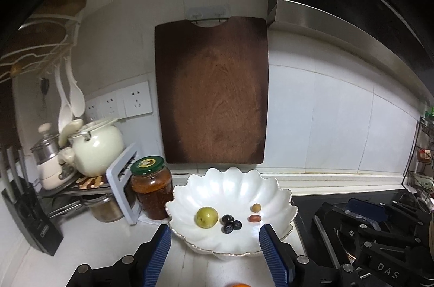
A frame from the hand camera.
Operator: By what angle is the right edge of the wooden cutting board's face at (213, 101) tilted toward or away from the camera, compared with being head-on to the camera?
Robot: toward the camera by 4 degrees
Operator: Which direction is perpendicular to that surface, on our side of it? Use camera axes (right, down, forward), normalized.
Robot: x=-0.05, y=0.33, z=-0.94
